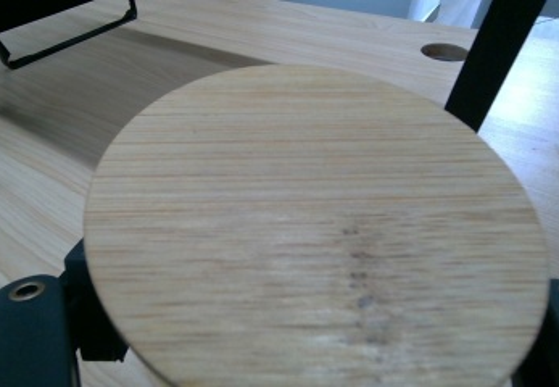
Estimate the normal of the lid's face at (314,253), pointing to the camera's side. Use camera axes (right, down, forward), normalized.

(0.09, -0.59, -0.80)

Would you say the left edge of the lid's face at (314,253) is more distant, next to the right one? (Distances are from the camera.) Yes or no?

No

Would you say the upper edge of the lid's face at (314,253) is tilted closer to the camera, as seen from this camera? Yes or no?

No

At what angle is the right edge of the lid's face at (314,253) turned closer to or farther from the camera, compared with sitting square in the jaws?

0°

